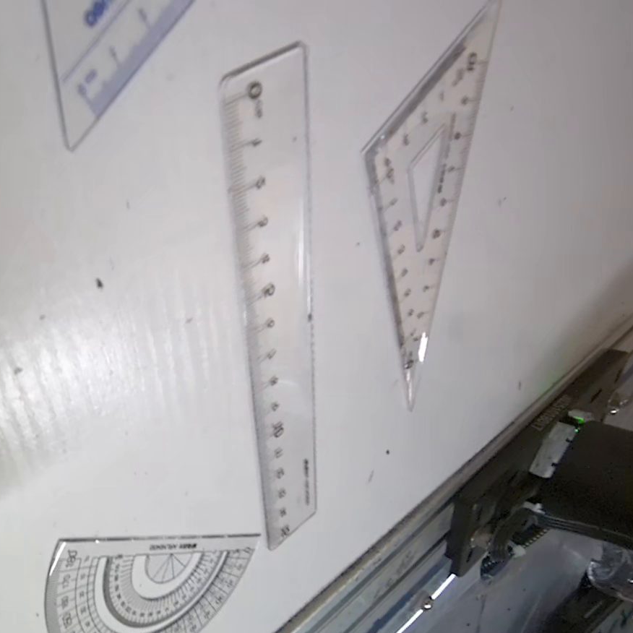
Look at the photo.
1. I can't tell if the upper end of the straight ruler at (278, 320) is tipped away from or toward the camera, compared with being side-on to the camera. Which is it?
Toward
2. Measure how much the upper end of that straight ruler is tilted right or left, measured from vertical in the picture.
Left by 4 degrees
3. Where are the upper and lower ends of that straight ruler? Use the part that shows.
(260, 56) and (293, 549)
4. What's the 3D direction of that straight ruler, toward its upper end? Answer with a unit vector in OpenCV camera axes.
x=-0.06, y=-0.89, z=-0.45
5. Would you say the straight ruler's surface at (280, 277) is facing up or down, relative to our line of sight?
Down
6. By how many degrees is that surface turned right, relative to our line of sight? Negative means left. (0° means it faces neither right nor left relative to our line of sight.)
52
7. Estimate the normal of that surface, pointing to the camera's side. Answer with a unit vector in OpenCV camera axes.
x=0.81, y=0.22, z=-0.54
